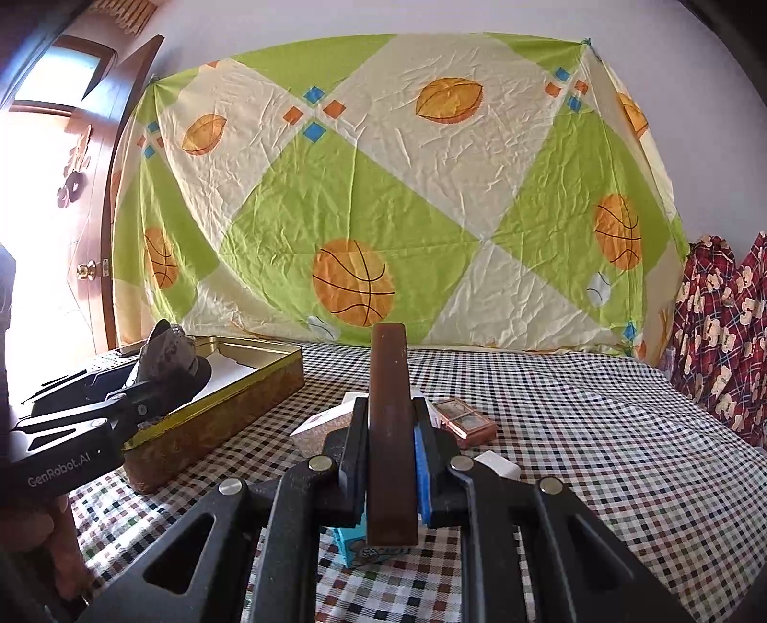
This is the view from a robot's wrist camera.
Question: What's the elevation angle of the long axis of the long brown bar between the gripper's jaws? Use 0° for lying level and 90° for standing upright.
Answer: 29°

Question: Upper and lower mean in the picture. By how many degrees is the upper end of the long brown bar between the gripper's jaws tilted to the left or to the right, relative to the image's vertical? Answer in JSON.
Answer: {"direction": "left", "degrees": 2}

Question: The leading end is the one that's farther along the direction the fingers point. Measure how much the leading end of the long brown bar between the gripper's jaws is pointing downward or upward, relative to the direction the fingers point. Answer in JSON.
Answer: {"direction": "up", "degrees": 27}

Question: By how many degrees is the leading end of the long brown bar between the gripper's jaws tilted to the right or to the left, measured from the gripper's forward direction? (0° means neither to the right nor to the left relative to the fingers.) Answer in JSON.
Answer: {"direction": "left", "degrees": 1}

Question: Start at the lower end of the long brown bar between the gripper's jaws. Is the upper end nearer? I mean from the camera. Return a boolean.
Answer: False

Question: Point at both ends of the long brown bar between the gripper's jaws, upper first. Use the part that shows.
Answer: (387, 323) and (395, 546)

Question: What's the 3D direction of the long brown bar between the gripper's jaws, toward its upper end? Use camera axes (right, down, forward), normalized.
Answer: x=-0.01, y=-0.62, z=0.78

